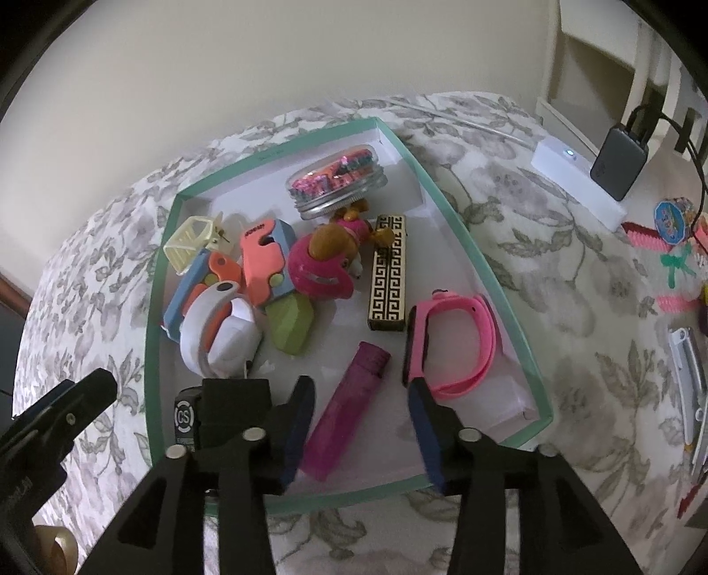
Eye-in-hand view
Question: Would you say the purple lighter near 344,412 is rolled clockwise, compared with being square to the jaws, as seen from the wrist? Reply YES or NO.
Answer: YES

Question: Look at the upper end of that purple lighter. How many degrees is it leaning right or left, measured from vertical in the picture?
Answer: Right by 26 deg

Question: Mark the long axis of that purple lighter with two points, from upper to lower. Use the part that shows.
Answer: 376,346 and 311,477

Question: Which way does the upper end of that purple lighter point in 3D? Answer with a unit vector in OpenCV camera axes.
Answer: (0.43, -0.83, 0.36)

